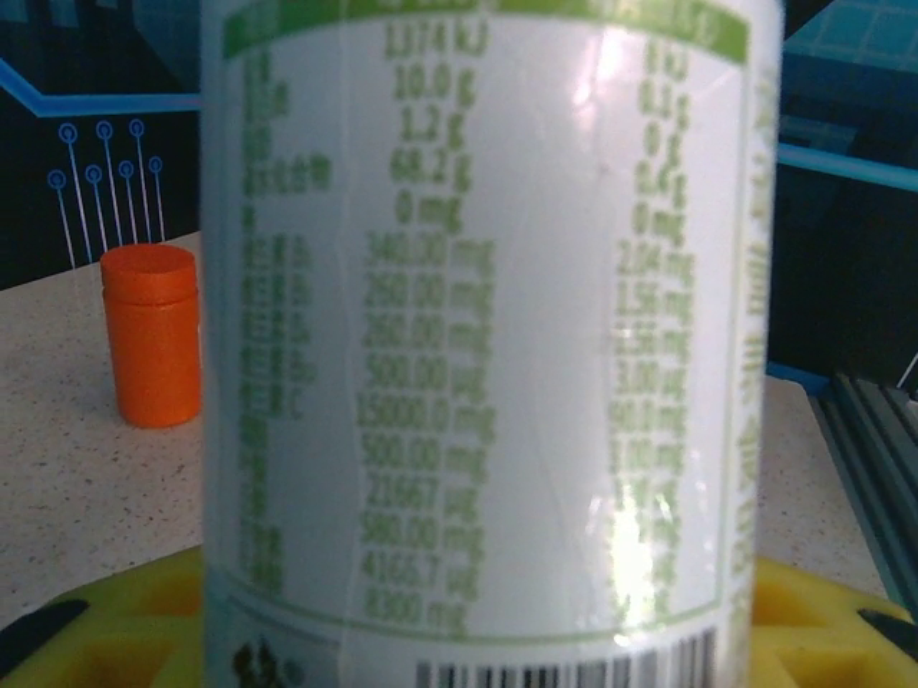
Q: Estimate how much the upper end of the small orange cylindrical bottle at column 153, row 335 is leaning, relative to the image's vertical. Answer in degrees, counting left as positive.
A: 3
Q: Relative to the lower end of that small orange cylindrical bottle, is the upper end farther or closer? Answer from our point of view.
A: closer
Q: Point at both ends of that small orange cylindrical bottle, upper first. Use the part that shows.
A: column 149, row 244 and column 157, row 426
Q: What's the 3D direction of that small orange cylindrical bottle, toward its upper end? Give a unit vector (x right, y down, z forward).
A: [0.20, -0.88, -0.43]
